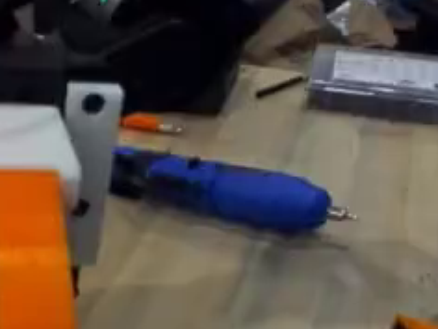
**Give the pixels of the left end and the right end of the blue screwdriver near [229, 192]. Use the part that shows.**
[112, 167] and [355, 219]

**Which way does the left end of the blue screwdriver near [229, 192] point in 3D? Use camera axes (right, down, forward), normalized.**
[-0.94, -0.21, 0.26]

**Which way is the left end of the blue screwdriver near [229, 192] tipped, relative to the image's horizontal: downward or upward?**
up

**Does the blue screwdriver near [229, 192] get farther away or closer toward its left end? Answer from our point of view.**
farther away

